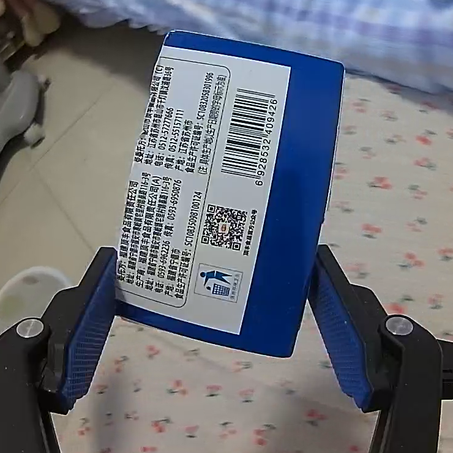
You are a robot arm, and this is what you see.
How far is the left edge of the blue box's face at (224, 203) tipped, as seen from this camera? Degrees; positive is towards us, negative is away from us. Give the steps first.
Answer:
Normal (right, down, forward): [-0.10, 0.09, -0.99]
Result: -6
